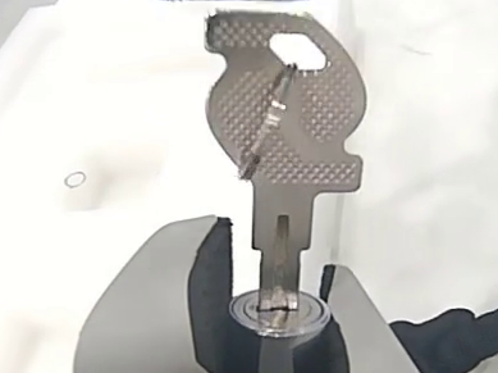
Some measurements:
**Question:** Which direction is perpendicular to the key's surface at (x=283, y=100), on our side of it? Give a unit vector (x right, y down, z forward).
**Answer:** (-0.03, 0.02, -1.00)

